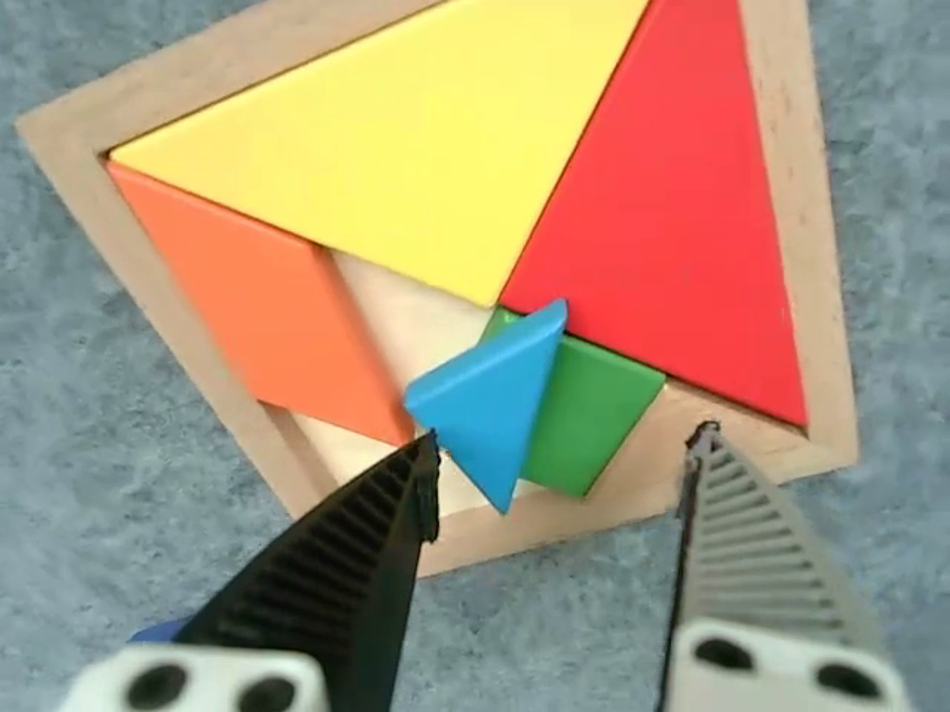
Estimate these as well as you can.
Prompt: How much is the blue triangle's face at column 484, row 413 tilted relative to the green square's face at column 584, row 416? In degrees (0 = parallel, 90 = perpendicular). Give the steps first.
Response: Normal (right, down, forward): [-0.18, 0.42, -0.89]
Other normal: [-0.04, 0.53, -0.85]
Result: 10°

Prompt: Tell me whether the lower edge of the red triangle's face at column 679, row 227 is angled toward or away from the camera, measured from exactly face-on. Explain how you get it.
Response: Normal (right, down, forward): [-0.01, 0.51, -0.86]
Result: away

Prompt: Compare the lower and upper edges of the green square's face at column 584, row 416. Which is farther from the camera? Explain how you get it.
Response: Normal (right, down, forward): [-0.04, 0.53, -0.85]
Result: lower

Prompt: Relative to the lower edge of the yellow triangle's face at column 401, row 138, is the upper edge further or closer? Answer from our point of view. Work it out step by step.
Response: Normal (right, down, forward): [-0.04, 0.51, -0.86]
Result: closer

